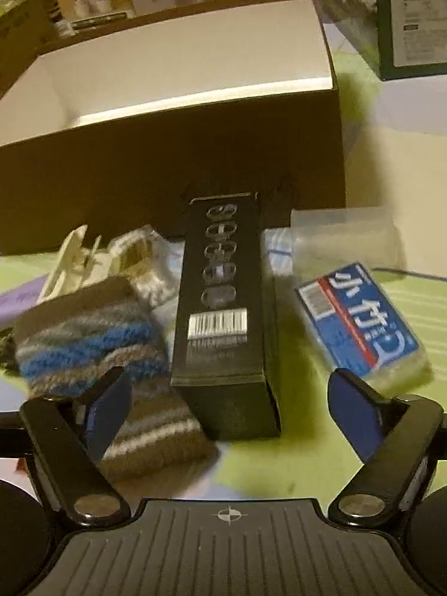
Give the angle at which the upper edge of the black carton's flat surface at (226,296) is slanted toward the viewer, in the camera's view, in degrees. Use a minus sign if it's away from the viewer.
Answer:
-38
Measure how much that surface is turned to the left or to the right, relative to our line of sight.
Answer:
Left by 11°
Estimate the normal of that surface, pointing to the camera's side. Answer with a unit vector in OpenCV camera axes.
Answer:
(-0.16, -0.60, -0.78)
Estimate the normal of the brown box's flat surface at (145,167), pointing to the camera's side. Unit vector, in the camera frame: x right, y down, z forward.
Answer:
(-0.09, 0.81, -0.58)
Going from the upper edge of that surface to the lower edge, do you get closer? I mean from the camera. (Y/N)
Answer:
N
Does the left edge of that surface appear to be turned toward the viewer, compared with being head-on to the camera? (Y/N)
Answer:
N
